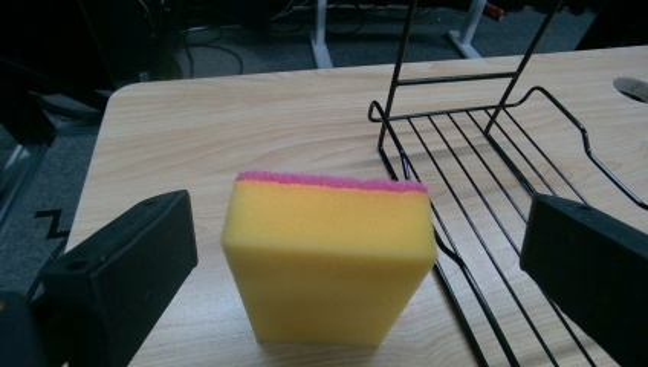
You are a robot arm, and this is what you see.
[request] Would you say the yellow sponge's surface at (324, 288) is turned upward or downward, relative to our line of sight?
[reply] Down.
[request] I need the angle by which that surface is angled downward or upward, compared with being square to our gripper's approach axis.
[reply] 31° down.
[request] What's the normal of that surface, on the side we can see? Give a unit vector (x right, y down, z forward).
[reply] x=-0.03, y=0.76, z=-0.64
